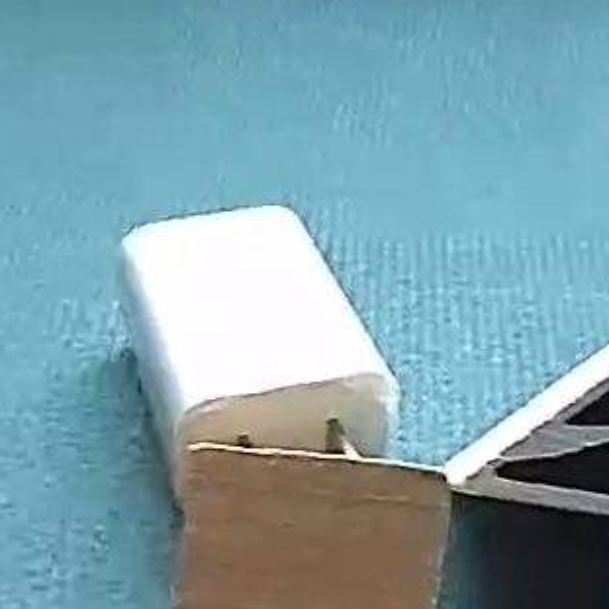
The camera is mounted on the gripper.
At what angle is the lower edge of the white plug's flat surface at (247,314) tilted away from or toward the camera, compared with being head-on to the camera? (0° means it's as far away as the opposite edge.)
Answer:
53 deg toward the camera
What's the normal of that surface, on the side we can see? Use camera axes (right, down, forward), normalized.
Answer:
(0.02, -0.80, -0.60)
